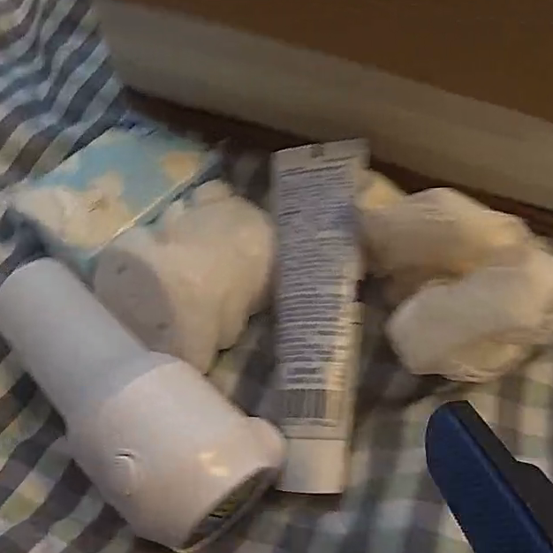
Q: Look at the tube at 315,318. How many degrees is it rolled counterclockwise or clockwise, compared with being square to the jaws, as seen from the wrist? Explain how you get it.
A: Ends: upper 311,140; lower 311,495
Axis, lower to upper (right, down, forward): (0.01, -0.95, 0.32)
Fingers: (-0.13, -0.31, 0.94)
Result: 4 deg clockwise.
